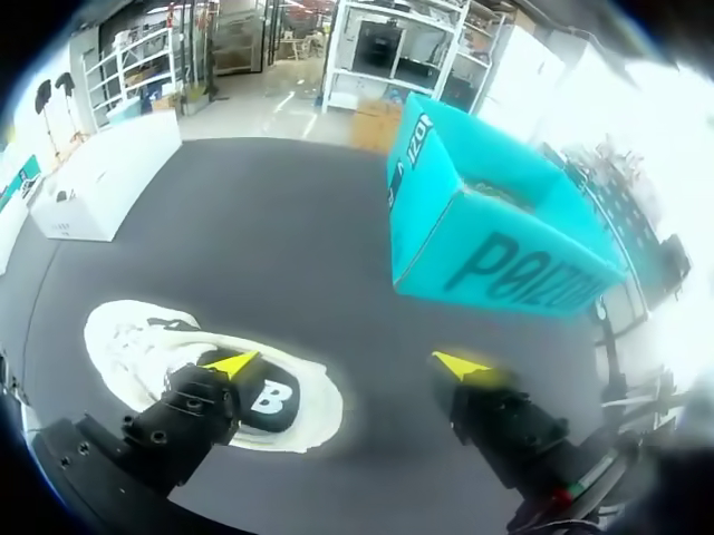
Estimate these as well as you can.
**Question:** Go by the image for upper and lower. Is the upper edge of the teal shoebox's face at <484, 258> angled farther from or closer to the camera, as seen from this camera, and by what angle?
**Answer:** 54° closer.

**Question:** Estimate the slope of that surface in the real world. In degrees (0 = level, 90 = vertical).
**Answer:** 88°.

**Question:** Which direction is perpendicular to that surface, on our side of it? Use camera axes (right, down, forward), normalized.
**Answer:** x=-0.09, y=0.82, z=-0.57

